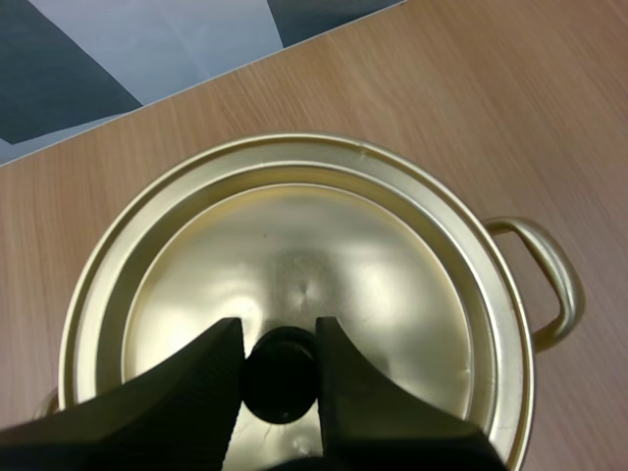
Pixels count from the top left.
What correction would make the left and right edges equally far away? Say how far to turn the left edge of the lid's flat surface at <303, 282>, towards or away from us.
Turn it 7 deg towards us.
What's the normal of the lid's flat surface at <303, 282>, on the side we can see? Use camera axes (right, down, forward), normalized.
[-0.09, -0.12, -0.99]
